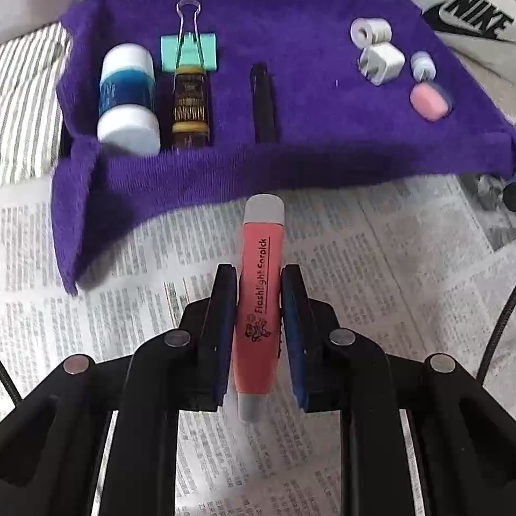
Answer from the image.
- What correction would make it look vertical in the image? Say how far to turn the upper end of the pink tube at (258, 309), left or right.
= Turn it left by 4°.
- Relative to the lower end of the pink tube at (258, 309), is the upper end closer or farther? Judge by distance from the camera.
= Farther.
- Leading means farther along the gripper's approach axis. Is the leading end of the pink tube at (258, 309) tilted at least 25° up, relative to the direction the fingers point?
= Yes.
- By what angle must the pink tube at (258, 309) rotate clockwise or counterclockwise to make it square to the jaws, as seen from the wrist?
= Turn it counterclockwise by 5°.
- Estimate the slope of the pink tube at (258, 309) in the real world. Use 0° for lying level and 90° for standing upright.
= 5°.
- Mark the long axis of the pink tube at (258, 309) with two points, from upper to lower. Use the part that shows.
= (265, 194) and (251, 422)
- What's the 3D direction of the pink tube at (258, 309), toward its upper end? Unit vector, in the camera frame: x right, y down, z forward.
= x=0.06, y=-0.96, z=0.27
